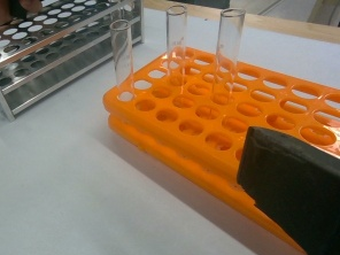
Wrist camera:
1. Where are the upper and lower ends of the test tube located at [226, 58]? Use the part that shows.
[233, 8] and [221, 104]
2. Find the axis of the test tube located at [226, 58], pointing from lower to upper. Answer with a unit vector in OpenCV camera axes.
(-0.06, -0.66, -0.75)
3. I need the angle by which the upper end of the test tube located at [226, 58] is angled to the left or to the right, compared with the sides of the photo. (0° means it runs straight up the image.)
right by 7 degrees
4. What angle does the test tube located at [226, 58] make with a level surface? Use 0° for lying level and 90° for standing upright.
82 degrees
